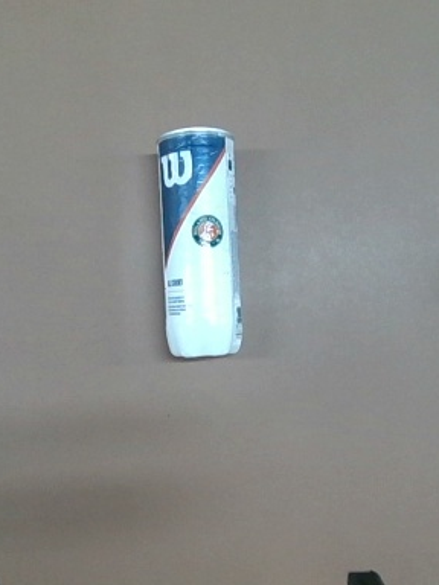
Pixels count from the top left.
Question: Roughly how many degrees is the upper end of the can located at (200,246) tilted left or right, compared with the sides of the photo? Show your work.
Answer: Ends: upper (196,128); lower (205,356)
Result: 2 deg left.

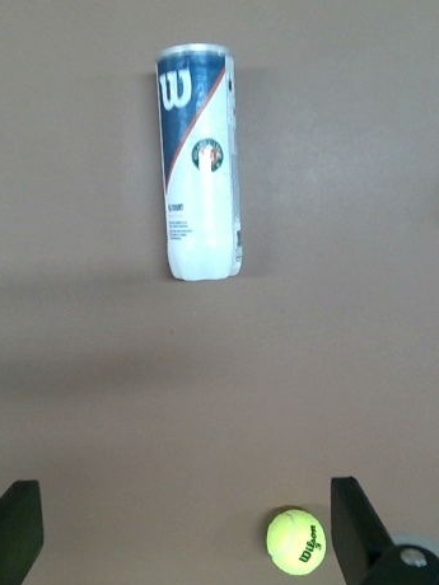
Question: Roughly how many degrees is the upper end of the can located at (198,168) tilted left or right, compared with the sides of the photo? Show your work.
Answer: Ends: upper (193,44); lower (203,279)
Result: 3 deg left.

